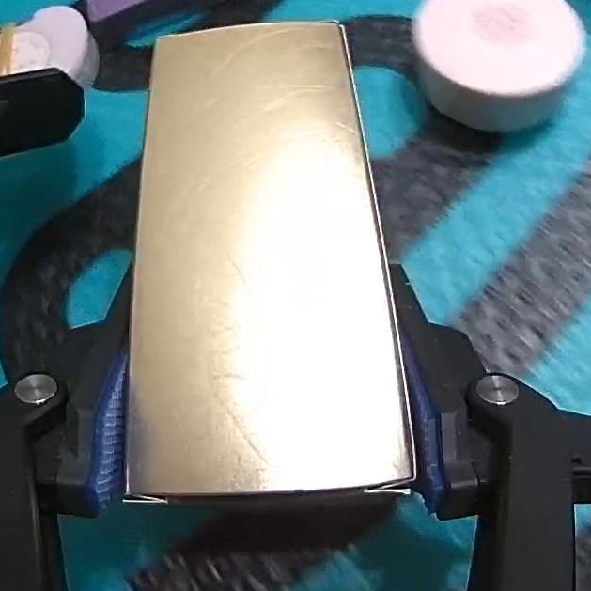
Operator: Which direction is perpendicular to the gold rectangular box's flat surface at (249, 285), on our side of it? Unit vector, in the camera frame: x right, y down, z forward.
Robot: [0.00, -0.38, -0.93]
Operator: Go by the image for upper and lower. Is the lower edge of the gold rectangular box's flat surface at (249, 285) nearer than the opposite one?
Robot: yep
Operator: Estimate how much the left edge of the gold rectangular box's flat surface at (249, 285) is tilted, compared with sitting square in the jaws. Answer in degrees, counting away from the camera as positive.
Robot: 3
